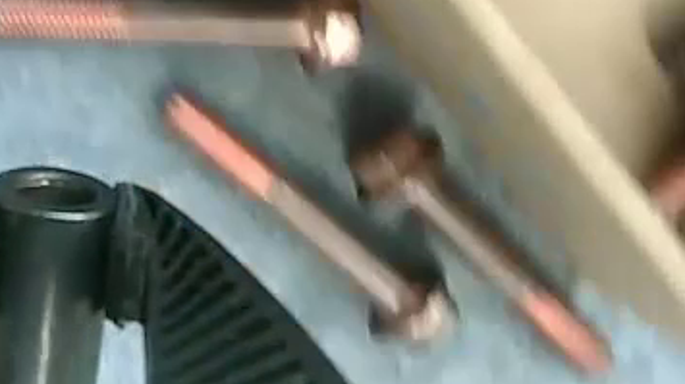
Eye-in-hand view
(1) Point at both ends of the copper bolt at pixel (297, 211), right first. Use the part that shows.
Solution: (441, 337) and (169, 100)
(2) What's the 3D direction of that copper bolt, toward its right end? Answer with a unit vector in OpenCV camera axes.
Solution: x=0.70, y=0.63, z=0.33
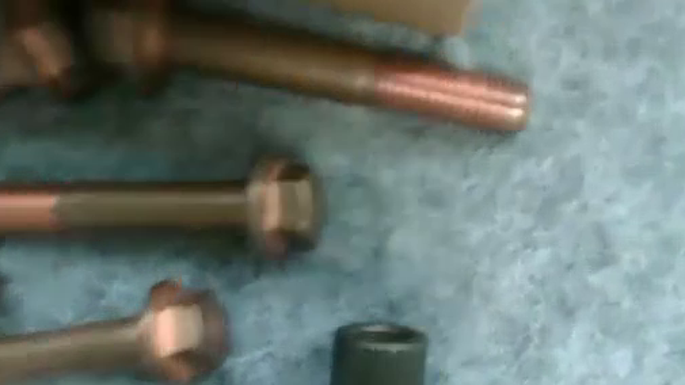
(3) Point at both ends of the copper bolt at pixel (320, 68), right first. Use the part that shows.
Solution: (530, 109) and (90, 24)
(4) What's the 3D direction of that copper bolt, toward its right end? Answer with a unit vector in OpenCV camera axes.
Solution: x=0.98, y=0.17, z=-0.04
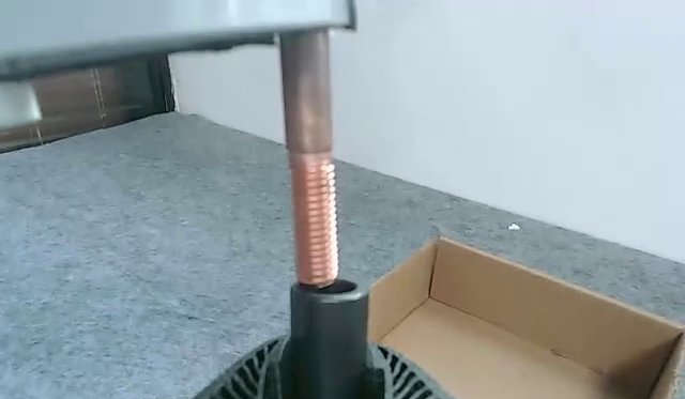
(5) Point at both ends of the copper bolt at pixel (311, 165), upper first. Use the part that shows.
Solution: (301, 30) and (319, 286)
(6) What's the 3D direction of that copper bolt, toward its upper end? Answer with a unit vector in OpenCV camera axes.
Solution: x=-0.05, y=-0.98, z=-0.18
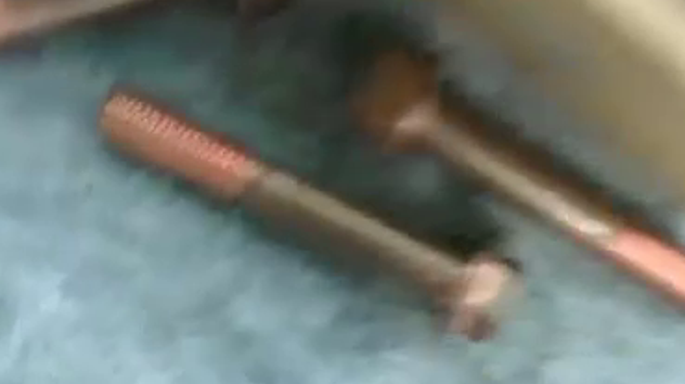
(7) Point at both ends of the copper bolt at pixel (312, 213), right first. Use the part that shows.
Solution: (507, 308) and (102, 110)
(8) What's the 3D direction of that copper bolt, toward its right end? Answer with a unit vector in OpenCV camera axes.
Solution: x=0.90, y=0.43, z=-0.09
